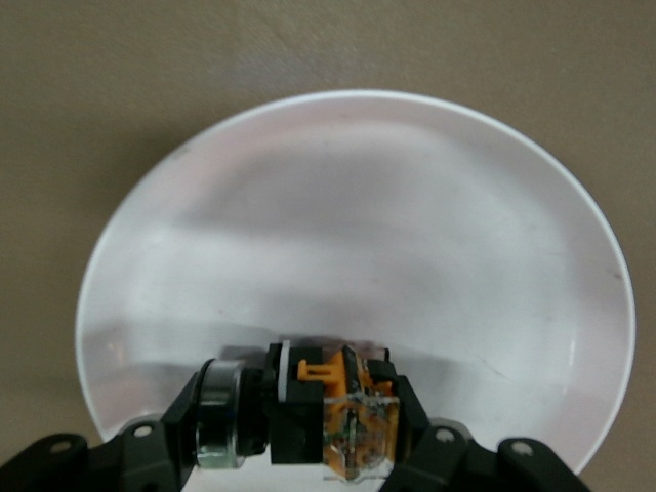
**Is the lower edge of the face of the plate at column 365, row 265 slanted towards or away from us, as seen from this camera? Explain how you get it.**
Normal (right, down, forward): (-0.01, 0.32, -0.95)
Result: Away from us.

